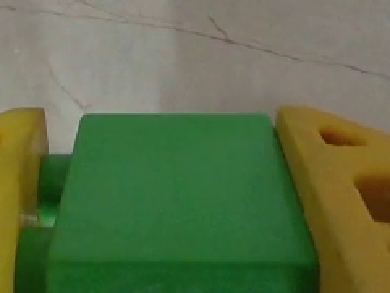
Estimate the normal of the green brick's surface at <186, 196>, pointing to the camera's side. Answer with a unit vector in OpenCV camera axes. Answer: [0.05, -0.83, -0.56]
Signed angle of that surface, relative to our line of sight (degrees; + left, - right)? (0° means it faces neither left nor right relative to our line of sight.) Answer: -4
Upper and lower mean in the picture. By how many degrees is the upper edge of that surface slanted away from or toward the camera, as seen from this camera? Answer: away from the camera by 52°
